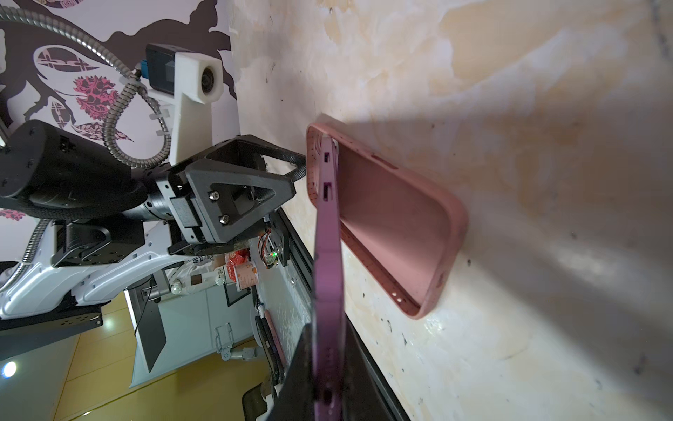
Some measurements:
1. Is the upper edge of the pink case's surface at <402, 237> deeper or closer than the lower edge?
Closer.
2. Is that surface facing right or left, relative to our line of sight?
Left.
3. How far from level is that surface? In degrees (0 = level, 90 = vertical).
2°.
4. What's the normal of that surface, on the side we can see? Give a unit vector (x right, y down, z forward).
(-0.86, 0.23, -0.45)
